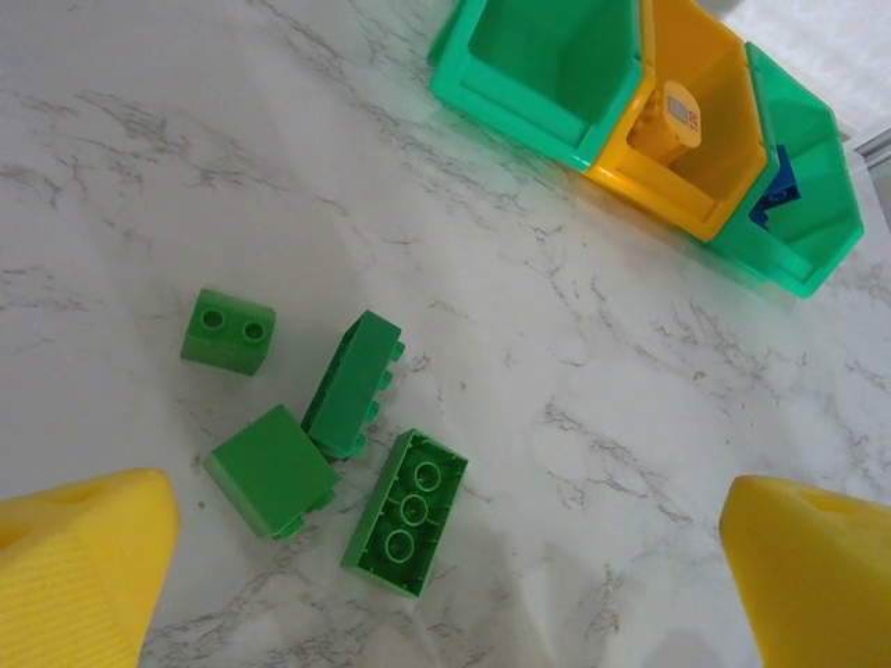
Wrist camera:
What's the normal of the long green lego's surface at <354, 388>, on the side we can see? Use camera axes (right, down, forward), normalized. [0.46, -0.35, -0.82]
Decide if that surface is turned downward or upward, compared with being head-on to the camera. up
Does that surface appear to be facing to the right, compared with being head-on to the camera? yes
